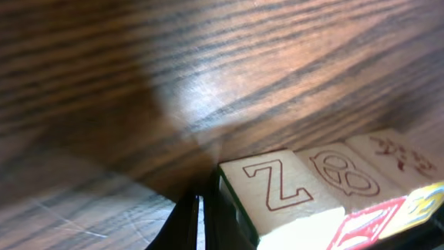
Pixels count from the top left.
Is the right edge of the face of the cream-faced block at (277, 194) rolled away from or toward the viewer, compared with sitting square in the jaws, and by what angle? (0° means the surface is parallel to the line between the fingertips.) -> 0°.
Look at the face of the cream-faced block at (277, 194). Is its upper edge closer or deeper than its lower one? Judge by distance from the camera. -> Deeper.
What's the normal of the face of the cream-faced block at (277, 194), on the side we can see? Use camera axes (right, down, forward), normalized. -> x=0.06, y=-0.80, z=-0.60
